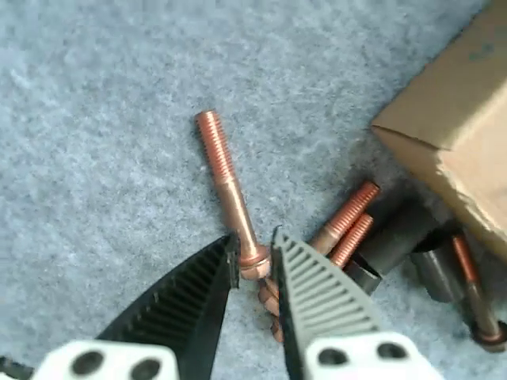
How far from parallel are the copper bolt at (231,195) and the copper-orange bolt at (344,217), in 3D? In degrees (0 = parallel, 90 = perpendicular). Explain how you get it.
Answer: Ends: upper (201,112); lower (261,278)
Axis, lower to upper (right, down, forward): [-0.31, -0.91, -0.28]
Other ends: upper (374,183); lower (316,250)
Other axis, lower to upper: [0.64, -0.76, -0.10]
Result: 58 deg.
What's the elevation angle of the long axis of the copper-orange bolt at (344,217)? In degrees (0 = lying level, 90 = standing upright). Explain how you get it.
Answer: Ends: lower (316,250); upper (374,183)
Axis, upper to lower (right, down, forward): [-0.64, 0.76, 0.10]
Up: [0.13, 0.28, -0.95]
Result: 2 deg.
